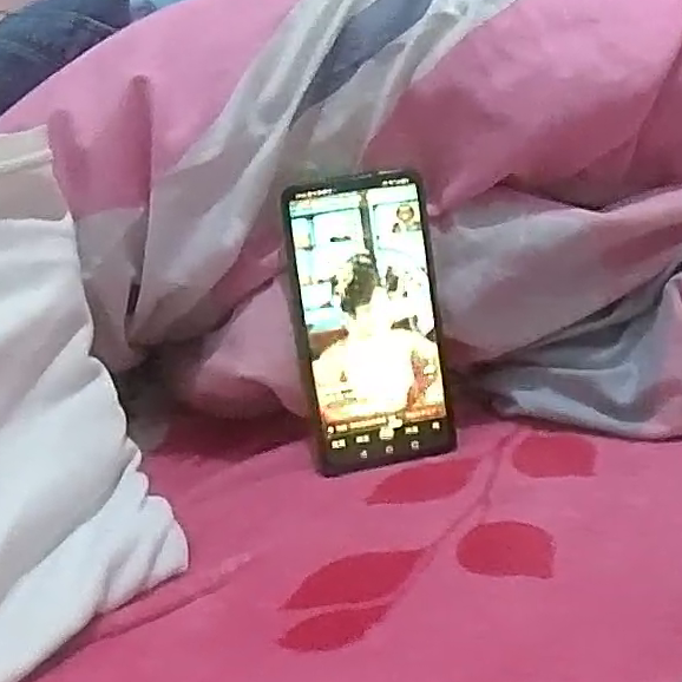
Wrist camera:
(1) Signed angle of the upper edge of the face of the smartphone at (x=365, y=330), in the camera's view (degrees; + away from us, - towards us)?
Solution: -1
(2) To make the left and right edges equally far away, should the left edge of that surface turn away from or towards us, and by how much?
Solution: turn it away from us by 5°
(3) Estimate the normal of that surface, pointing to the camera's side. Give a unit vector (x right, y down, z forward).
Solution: x=0.07, y=0.02, z=-1.00
